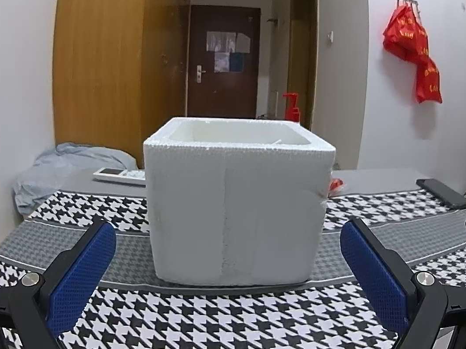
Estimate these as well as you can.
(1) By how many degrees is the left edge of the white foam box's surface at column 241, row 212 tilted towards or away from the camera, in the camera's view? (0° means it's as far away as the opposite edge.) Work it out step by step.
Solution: Normal (right, down, forward): x=0.06, y=0.35, z=-0.94
Result: 6° towards
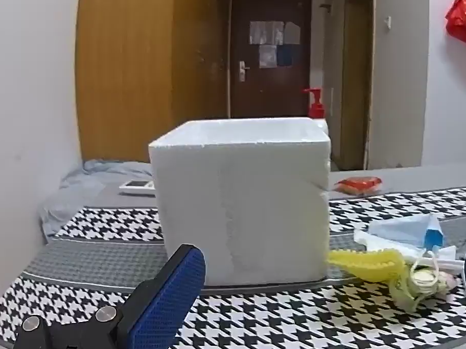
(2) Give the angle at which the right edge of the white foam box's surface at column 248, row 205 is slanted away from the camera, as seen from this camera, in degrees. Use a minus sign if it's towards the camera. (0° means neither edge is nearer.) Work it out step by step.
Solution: Normal (right, down, forward): x=-0.09, y=0.31, z=-0.95
Result: -2
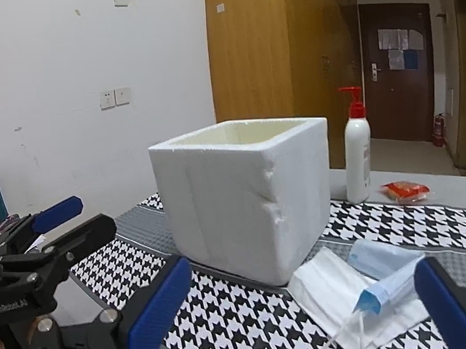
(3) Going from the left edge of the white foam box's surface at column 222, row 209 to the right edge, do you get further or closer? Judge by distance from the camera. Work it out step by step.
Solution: Normal (right, down, forward): x=-0.58, y=0.35, z=-0.74
Result: closer
